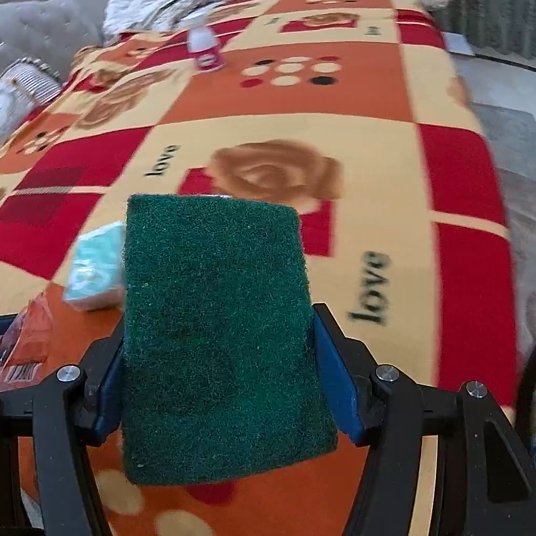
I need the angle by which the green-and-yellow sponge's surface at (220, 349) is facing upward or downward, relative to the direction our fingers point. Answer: Upward by 39 deg.
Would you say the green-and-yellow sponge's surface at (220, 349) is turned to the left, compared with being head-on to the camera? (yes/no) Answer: No.
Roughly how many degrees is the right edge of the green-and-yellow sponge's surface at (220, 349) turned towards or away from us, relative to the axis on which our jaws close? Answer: Away from us by 13 deg.
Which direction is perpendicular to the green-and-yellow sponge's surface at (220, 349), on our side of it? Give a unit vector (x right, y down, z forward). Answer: x=0.35, y=-0.30, z=-0.89
